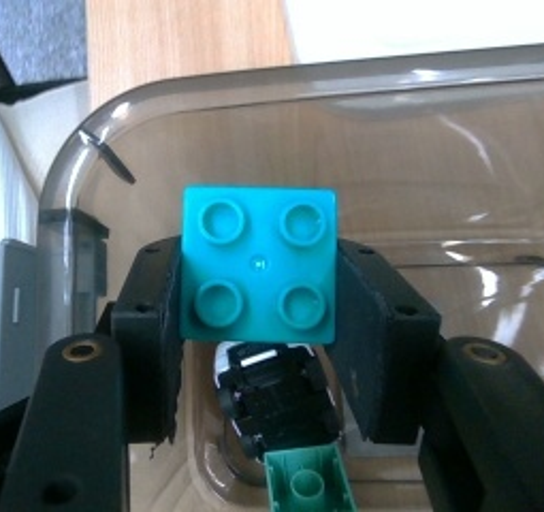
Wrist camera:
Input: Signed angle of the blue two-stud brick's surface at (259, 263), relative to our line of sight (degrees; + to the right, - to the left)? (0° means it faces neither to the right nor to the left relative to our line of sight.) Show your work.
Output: Normal (right, down, forward): (0.08, -0.01, -1.00)
Result: 3
